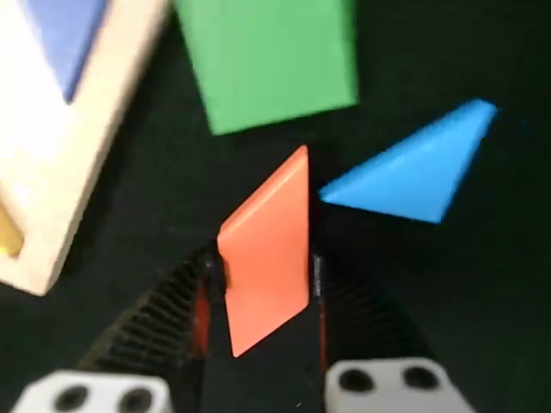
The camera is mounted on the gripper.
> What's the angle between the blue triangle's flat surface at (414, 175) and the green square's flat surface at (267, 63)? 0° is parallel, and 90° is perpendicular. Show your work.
Normal (right, down, forward): x=-0.01, y=0.45, z=-0.89
Other normal: x=-0.01, y=0.45, z=-0.89
Result: 0 degrees
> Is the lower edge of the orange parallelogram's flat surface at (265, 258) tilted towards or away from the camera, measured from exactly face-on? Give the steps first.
Normal (right, down, forward): x=0.01, y=0.48, z=-0.88
Result: Away
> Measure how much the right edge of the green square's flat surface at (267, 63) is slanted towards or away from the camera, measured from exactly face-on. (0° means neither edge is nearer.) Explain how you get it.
Normal (right, down, forward): x=-0.01, y=0.45, z=-0.89
Result: Towards by 1 degree
